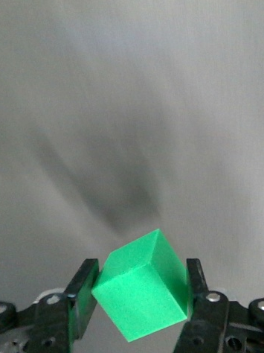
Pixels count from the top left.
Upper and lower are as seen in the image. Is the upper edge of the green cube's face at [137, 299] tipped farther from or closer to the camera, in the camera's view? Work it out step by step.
Normal (right, down, forward): [-0.24, 0.22, -0.95]
Result: closer to the camera
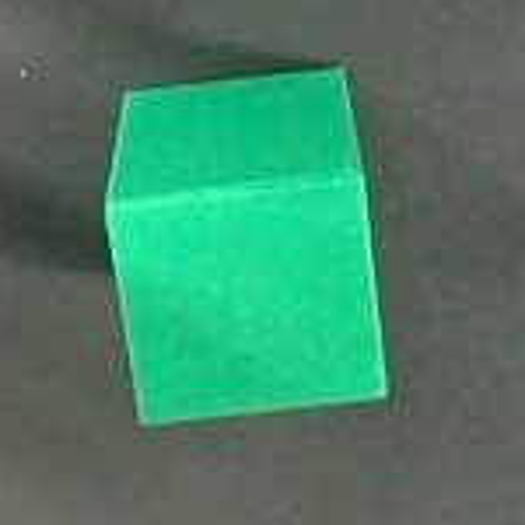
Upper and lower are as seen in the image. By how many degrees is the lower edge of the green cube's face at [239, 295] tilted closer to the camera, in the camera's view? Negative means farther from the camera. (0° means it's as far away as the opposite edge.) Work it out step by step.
Normal (right, down, forward): [0.03, 0.52, -0.86]
Result: -32
